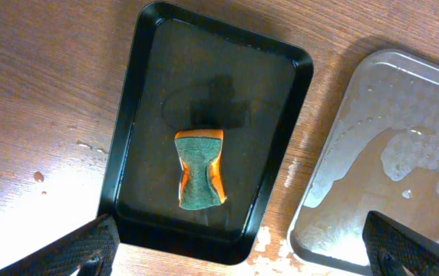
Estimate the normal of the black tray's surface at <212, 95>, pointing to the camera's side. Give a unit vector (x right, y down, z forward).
(0.00, 0.21, -0.98)
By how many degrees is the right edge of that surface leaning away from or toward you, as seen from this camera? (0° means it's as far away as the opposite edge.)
Toward by 2 degrees.
